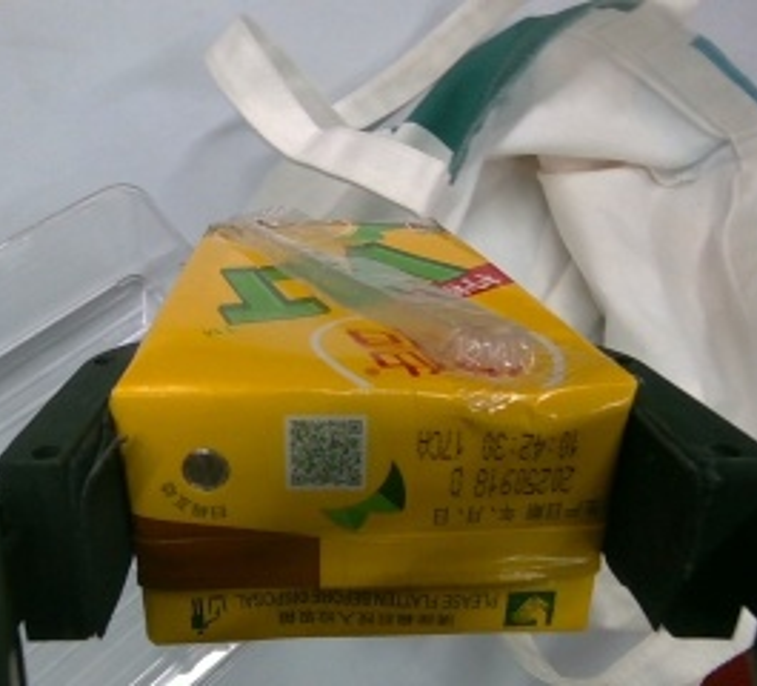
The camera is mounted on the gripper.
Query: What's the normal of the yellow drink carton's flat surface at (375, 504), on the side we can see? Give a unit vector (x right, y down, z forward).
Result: (0.10, 0.41, -0.91)
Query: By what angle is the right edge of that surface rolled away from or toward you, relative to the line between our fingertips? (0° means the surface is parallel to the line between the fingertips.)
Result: toward me by 1 degree
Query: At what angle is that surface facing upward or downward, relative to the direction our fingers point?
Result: downward by 7 degrees
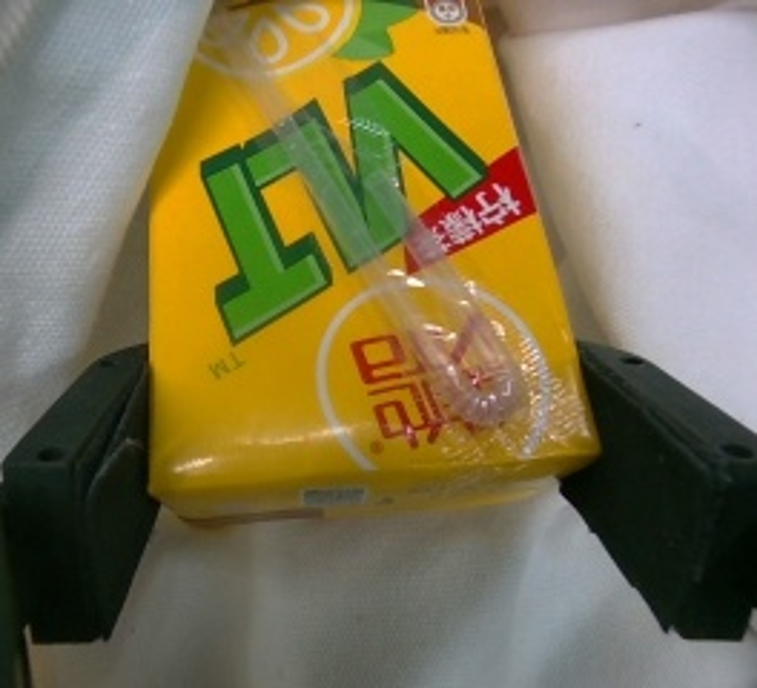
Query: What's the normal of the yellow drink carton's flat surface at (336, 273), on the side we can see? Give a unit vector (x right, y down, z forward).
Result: (0.12, -0.34, -0.93)
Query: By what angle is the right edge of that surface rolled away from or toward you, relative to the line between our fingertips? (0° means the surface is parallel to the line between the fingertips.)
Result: 0 degrees
